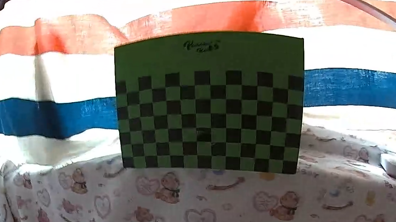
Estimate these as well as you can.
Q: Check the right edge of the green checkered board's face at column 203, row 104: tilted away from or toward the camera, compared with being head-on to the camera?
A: Toward the camera.
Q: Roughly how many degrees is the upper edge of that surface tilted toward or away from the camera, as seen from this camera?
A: Toward the camera by 1°.
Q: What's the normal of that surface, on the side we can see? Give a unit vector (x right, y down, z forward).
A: [-0.18, 0.05, -0.98]
